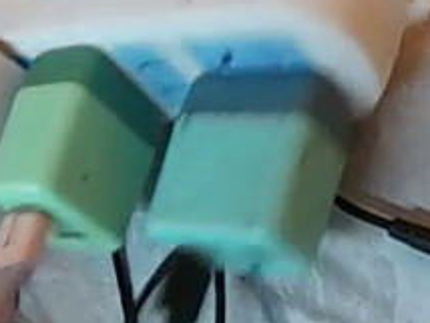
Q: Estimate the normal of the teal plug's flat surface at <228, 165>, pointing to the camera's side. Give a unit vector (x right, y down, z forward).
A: x=-0.51, y=-0.35, z=-0.79
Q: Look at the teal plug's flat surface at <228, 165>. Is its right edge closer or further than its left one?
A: Closer.
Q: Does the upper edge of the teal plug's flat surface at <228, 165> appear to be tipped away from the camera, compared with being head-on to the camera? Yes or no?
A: Yes.
